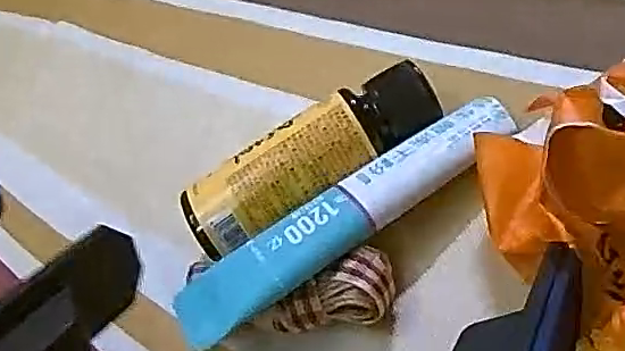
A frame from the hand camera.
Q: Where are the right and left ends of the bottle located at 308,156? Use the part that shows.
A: 427,81 and 192,233
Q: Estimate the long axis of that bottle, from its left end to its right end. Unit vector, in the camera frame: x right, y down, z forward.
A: x=0.85, y=-0.53, z=0.02
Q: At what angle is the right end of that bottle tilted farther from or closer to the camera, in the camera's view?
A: Farther by 2 deg.
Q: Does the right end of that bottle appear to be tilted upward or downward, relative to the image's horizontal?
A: Up.
